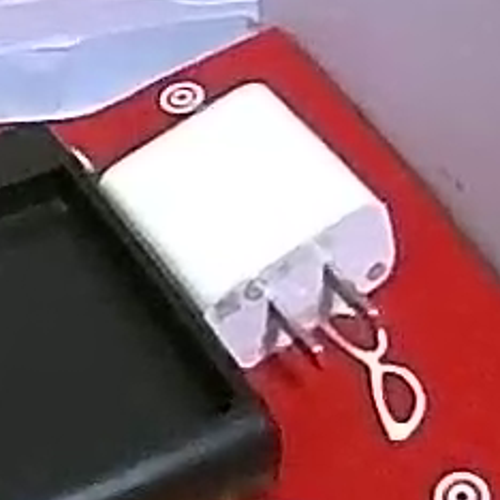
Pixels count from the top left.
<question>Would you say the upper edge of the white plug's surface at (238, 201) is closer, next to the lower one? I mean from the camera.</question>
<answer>no</answer>
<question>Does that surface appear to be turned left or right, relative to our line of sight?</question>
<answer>left</answer>
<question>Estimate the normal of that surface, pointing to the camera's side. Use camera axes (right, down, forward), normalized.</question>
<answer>x=-0.14, y=-0.63, z=-0.76</answer>
